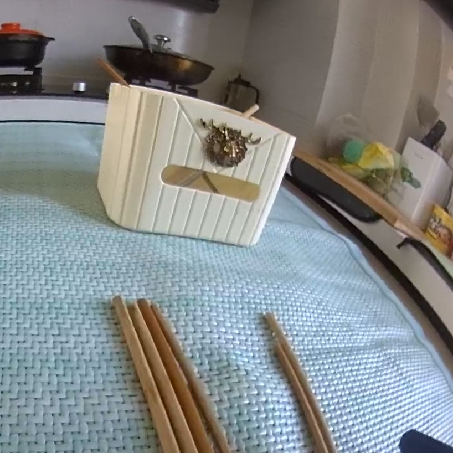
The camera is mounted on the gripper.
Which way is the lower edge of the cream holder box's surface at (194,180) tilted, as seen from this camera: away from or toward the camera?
away from the camera
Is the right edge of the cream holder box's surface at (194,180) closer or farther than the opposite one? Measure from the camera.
farther
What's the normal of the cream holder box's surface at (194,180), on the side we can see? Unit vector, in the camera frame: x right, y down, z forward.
[0.38, 0.48, -0.79]
